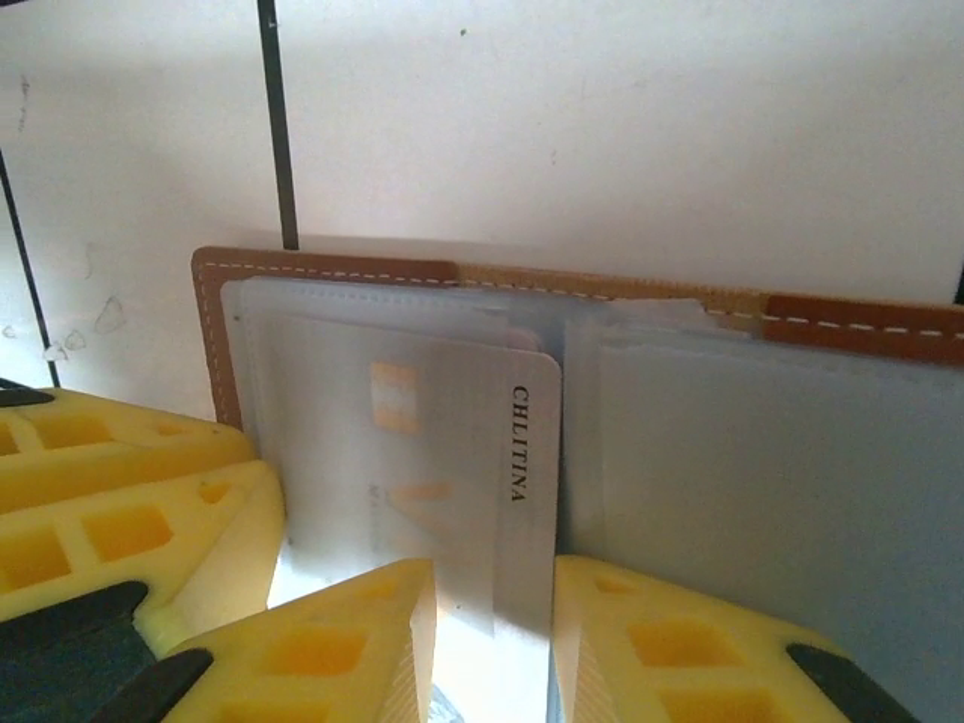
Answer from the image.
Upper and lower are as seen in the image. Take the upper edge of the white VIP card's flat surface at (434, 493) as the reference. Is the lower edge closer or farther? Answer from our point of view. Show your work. Normal (right, down, forward): x=-0.47, y=0.25, z=-0.85
Result: Farther.
